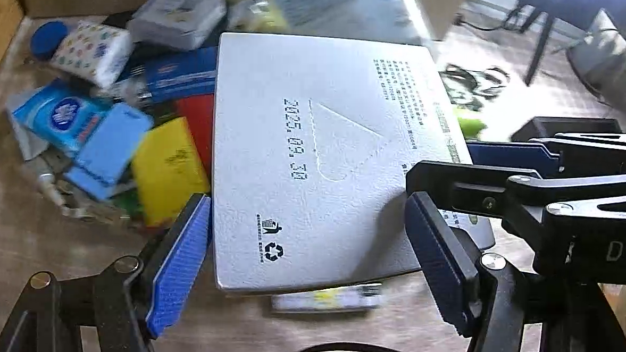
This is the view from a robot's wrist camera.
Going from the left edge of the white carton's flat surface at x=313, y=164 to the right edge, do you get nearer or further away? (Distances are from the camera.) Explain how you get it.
Normal (right, down, forward): (0.22, -0.34, -0.91)
Result: Further away.
